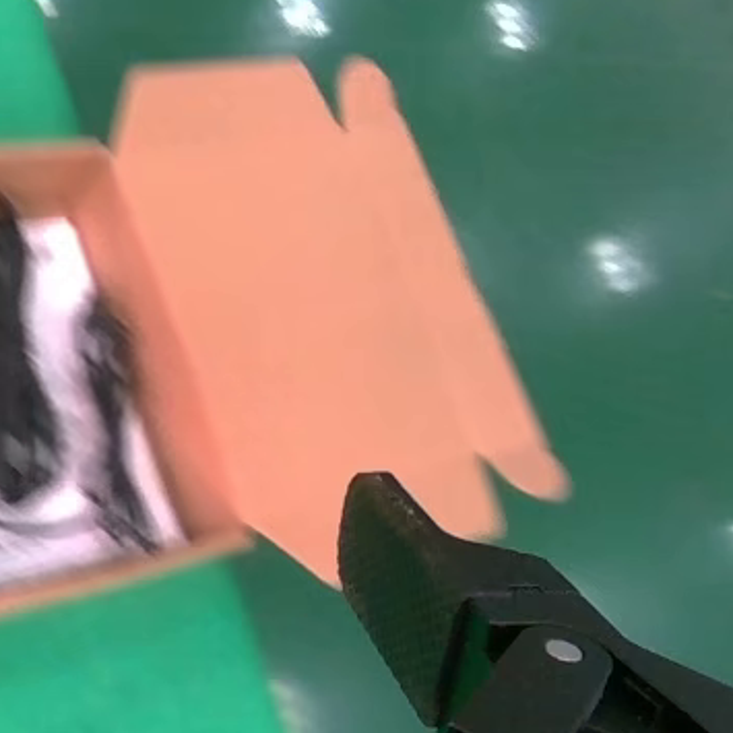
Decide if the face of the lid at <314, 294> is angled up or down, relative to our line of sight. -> Up.
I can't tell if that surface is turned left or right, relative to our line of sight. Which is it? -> Right.
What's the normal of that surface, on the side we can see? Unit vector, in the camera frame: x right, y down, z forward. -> [0.62, -0.36, -0.69]
